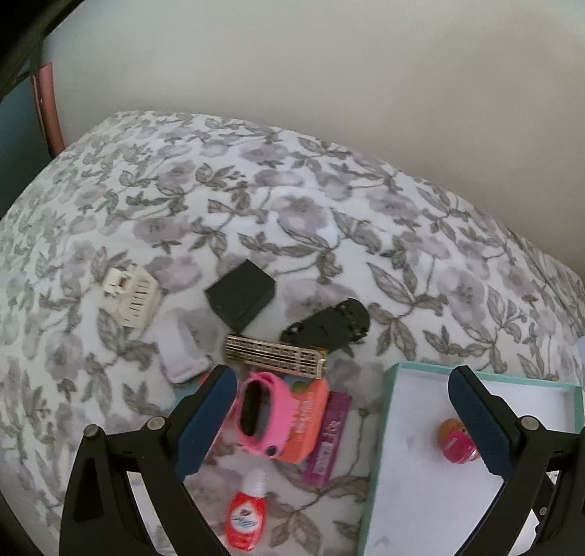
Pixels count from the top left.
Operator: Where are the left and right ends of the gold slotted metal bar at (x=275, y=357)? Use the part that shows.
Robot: (x=224, y=345) and (x=326, y=368)
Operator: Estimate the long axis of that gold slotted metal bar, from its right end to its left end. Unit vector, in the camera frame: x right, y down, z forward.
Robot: x=-0.90, y=-0.09, z=0.42
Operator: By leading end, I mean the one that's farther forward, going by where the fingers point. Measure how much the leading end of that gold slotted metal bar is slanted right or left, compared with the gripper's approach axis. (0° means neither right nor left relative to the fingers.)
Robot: left by 74°
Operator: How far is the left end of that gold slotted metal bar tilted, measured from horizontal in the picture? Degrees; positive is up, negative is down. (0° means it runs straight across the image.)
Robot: 13
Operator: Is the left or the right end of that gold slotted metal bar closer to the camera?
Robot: the right end
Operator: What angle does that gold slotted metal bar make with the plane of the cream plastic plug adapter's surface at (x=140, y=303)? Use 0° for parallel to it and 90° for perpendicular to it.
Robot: 78°
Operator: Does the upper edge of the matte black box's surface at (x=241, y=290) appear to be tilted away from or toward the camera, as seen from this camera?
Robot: away from the camera
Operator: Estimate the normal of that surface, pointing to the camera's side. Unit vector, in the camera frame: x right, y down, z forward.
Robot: x=0.12, y=-0.58, z=-0.80
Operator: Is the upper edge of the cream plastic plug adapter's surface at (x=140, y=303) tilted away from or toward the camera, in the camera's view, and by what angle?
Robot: 0°
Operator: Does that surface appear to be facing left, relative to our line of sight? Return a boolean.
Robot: false
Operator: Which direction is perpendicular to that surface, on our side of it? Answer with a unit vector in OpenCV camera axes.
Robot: x=0.96, y=-0.02, z=-0.26
